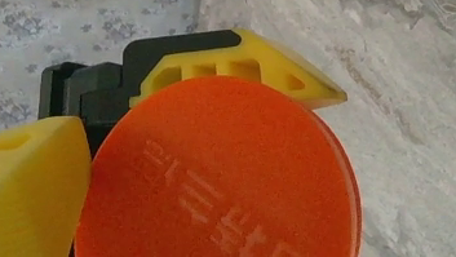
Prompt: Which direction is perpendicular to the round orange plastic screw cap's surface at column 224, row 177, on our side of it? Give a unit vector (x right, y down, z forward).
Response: (-0.27, -0.04, -0.96)

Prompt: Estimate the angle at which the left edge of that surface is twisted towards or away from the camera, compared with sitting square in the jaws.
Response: Away by 10 deg.

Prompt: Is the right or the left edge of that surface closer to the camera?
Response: Right.

